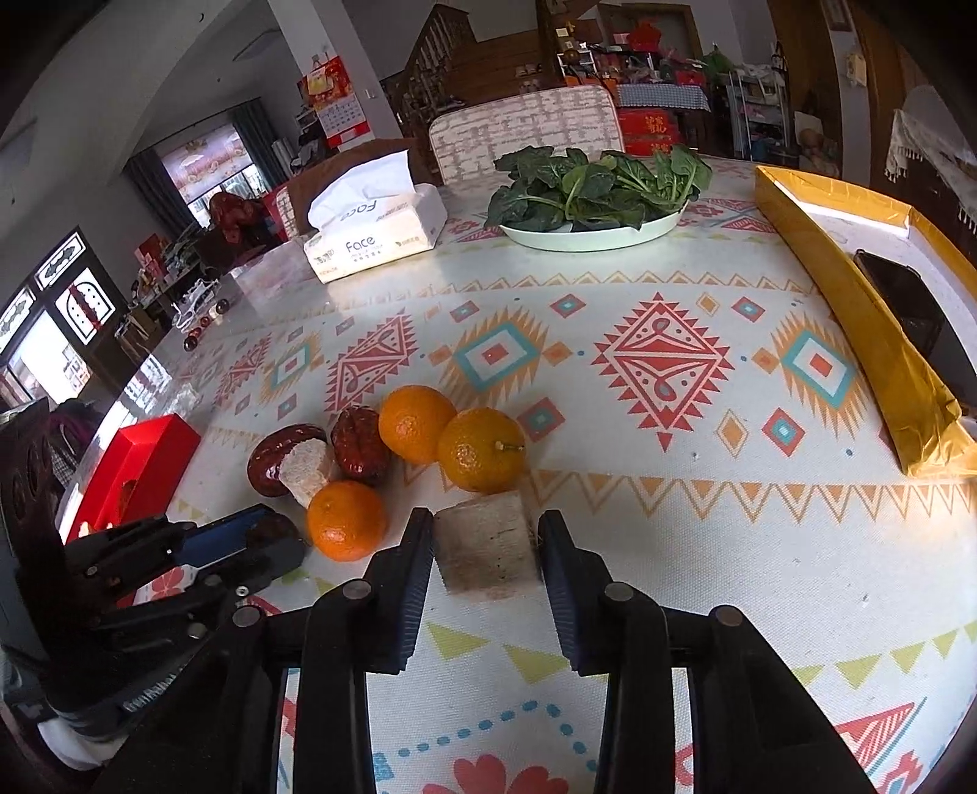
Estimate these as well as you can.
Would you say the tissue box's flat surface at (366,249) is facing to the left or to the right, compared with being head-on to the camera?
To the left
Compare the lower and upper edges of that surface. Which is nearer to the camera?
The upper edge
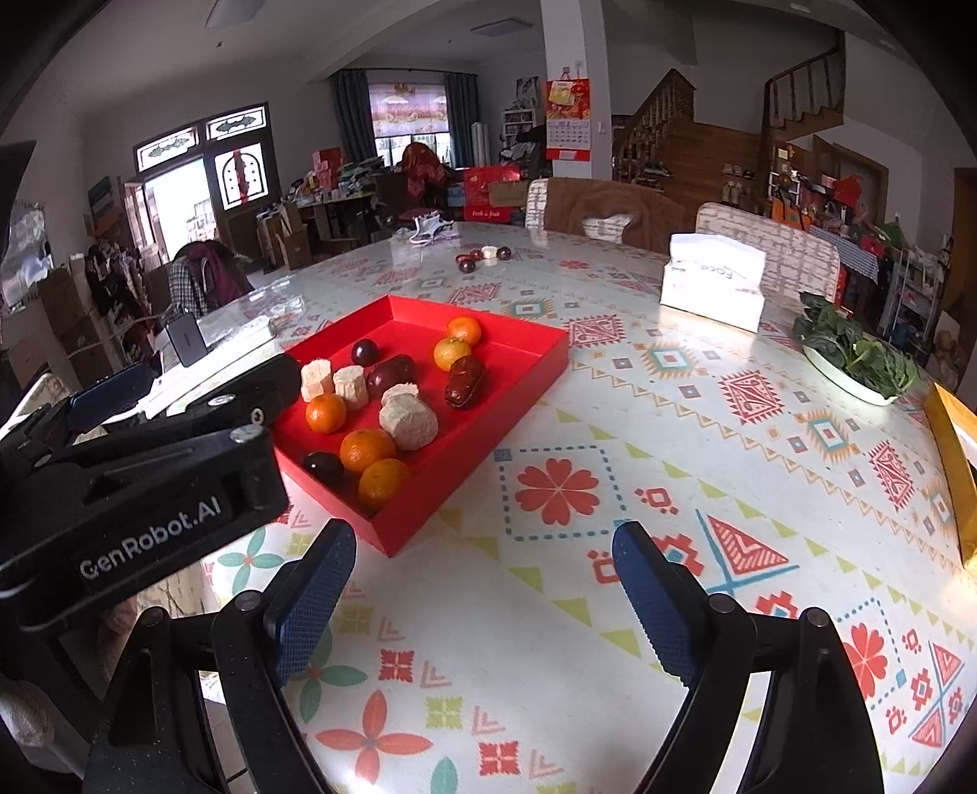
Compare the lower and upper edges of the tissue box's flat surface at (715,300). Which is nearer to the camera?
The upper edge
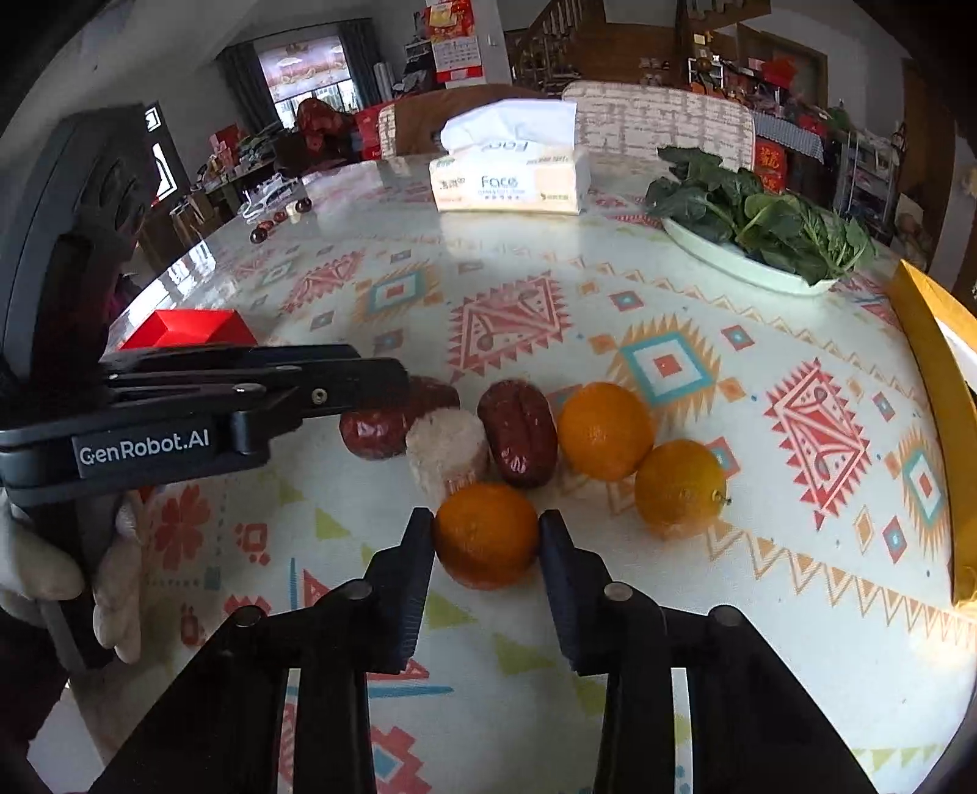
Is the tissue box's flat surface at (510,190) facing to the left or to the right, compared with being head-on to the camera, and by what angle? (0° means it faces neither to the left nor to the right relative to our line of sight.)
19° to the left
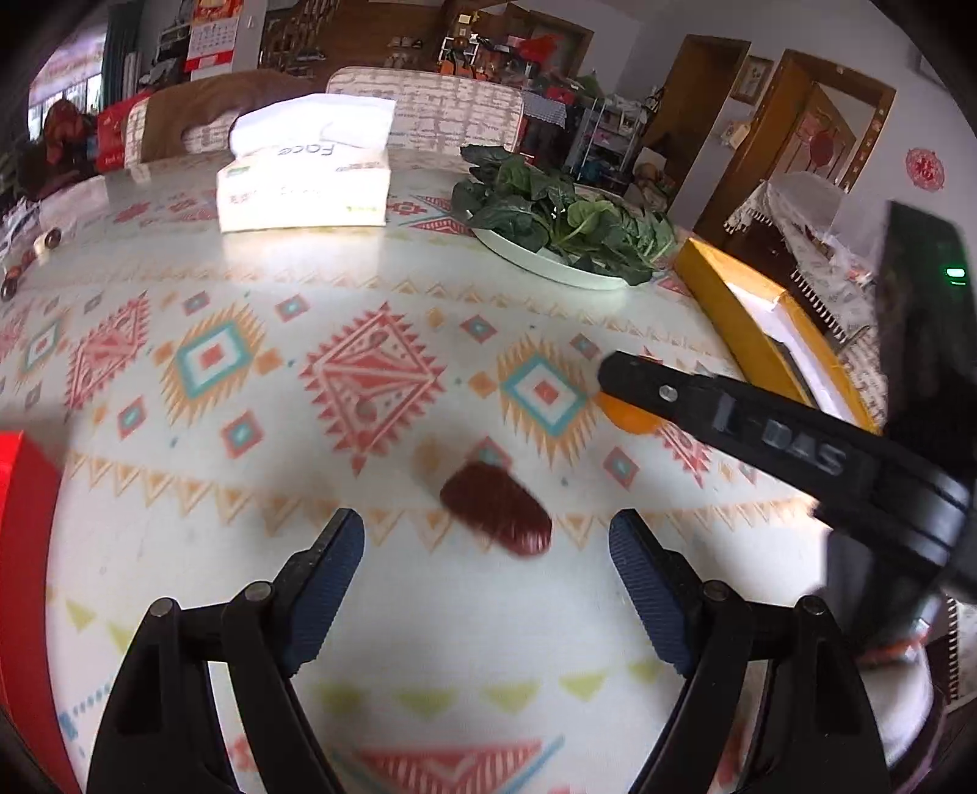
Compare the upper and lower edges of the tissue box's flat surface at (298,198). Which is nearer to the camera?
The upper edge
